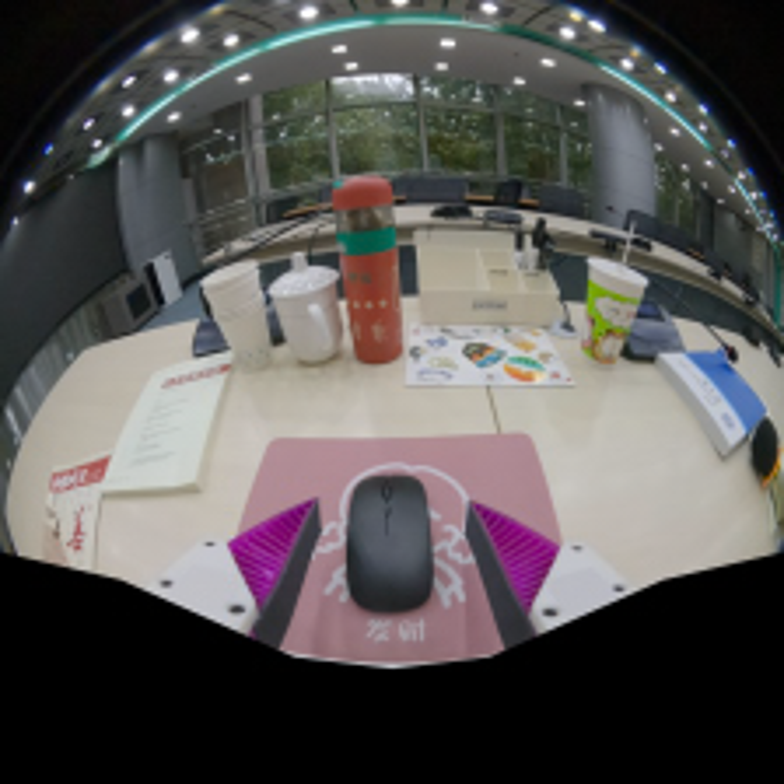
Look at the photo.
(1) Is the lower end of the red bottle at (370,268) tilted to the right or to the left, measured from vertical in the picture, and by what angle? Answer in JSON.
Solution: {"direction": "right", "degrees": 6}
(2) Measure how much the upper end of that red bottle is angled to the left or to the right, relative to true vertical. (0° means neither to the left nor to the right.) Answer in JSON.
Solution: {"direction": "right", "degrees": 1}
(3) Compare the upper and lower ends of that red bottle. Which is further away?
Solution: The lower end
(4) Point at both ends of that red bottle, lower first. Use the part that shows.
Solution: (379,363) and (361,176)
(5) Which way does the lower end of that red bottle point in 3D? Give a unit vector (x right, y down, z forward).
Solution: (0.07, 0.81, 0.59)
